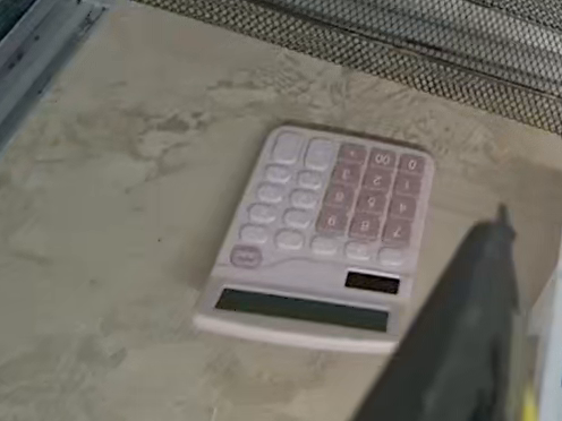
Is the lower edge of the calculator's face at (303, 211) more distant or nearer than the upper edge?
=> Nearer.
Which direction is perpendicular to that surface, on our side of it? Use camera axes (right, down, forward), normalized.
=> (0.07, -0.58, -0.81)
